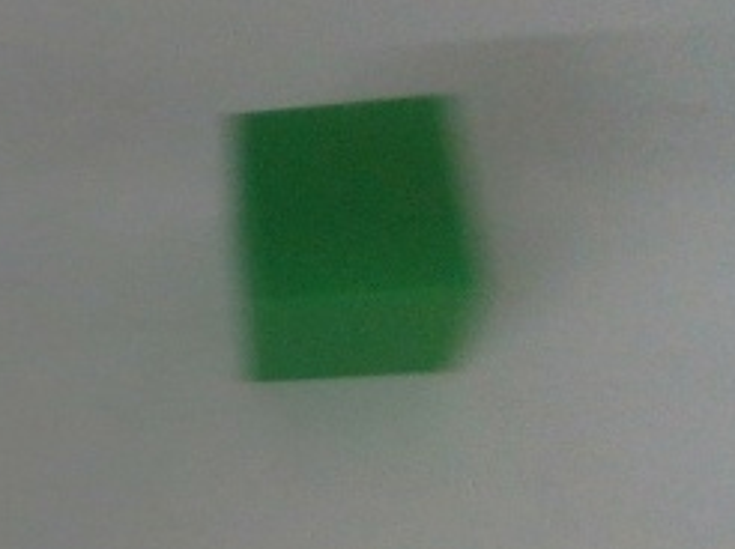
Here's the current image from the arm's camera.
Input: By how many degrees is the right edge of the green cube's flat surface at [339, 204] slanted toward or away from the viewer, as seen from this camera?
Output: 4 deg away
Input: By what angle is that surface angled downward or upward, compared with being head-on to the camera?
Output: 29 deg up
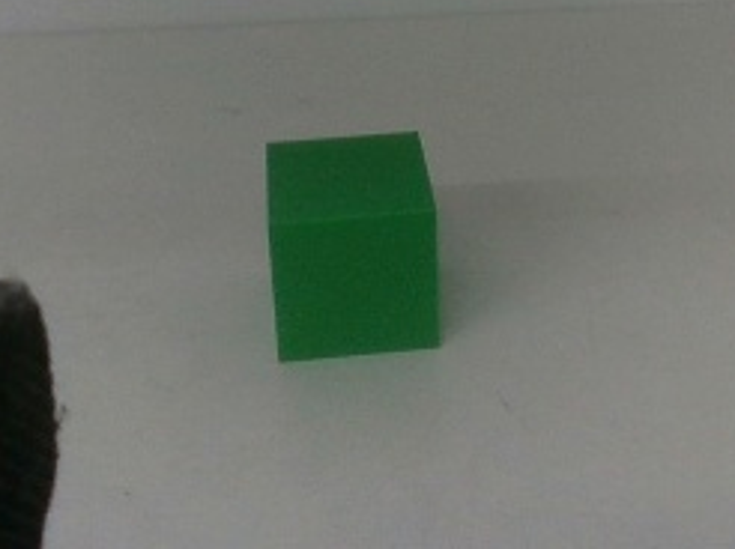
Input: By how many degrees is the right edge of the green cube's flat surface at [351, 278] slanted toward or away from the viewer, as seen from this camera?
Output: 6 deg away
